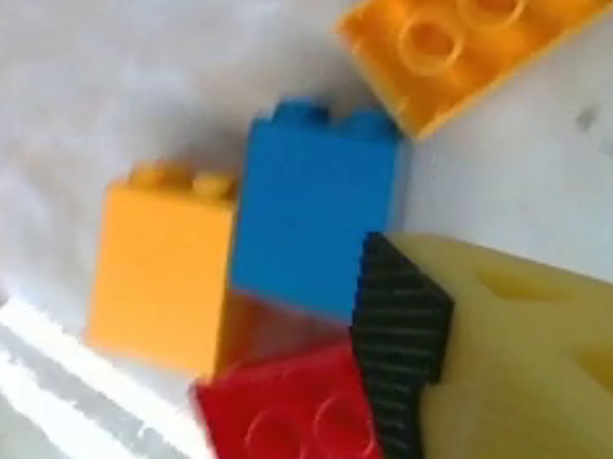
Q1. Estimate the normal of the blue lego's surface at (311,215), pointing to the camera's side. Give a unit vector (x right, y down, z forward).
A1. (-0.22, 0.10, -0.97)

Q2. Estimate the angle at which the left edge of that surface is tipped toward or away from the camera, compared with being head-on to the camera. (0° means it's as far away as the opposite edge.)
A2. away by 12 degrees

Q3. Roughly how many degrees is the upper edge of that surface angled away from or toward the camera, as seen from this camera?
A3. toward by 5 degrees

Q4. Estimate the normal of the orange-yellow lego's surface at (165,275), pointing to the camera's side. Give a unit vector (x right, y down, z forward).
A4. (-0.23, 0.10, -0.97)

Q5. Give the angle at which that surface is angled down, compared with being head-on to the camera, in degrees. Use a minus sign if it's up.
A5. 8

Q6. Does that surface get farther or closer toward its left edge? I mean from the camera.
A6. farther

